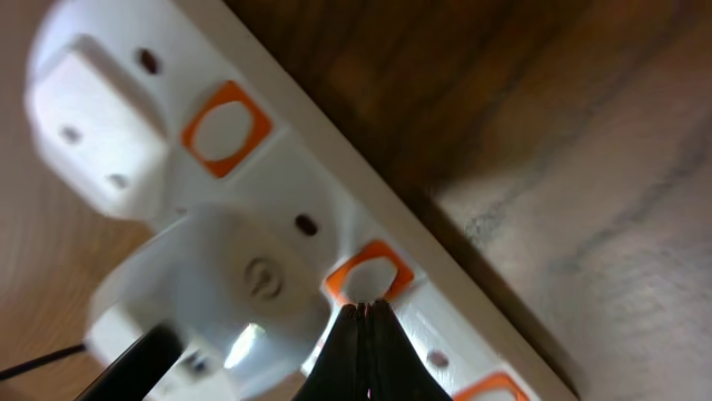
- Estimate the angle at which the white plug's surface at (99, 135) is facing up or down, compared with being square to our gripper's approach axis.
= Down by 8°.
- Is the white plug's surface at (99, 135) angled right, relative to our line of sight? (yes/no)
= No.
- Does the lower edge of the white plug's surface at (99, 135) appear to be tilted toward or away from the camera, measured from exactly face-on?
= Away from the camera.
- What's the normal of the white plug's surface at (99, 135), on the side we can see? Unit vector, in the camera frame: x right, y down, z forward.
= (-0.32, 0.51, -0.80)
